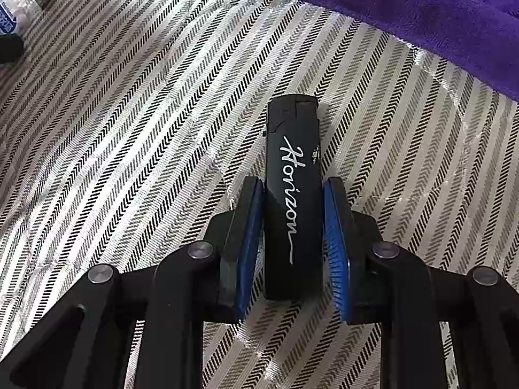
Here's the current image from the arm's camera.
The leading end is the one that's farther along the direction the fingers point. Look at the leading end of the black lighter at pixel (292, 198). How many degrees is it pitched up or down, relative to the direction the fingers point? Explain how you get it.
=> Ends: upper (293, 94); lower (291, 301)
Axis, lower to upper (right, down, forward): [0.04, -0.99, 0.12]
Fingers: [0.09, -0.51, 0.85]
Result: 52° up
